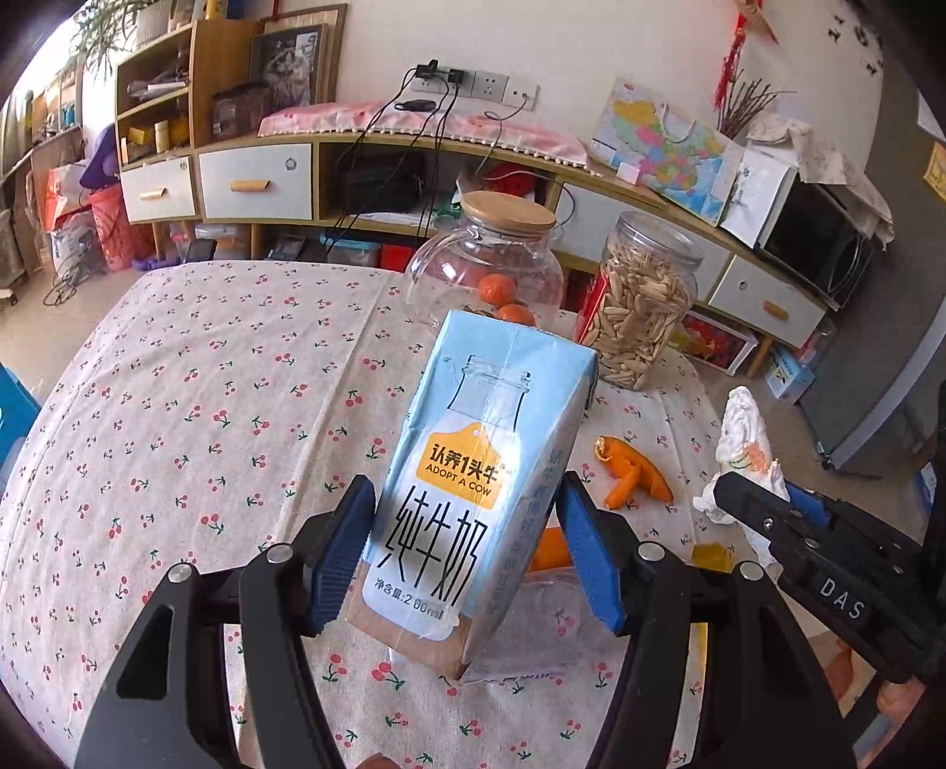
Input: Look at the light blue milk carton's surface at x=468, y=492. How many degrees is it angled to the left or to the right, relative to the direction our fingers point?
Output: 18° left
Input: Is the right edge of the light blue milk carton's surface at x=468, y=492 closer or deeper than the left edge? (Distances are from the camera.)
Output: Closer
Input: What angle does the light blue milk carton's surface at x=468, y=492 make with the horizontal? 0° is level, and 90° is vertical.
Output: 37°
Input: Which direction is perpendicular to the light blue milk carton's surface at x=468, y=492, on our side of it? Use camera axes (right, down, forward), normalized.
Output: x=-0.24, y=-0.26, z=-0.94
